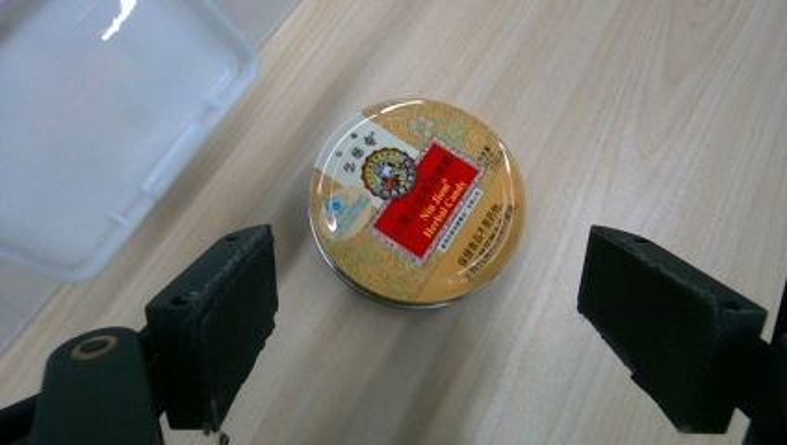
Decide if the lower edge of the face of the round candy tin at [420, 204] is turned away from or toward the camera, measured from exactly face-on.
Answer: Toward the camera
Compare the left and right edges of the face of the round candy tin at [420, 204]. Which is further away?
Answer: The right edge
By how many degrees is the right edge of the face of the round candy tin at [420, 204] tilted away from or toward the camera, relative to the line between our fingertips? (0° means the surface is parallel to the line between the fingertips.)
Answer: Away from the camera by 5 deg
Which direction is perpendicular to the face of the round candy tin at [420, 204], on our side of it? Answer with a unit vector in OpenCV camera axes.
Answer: [0.08, -0.30, -0.95]
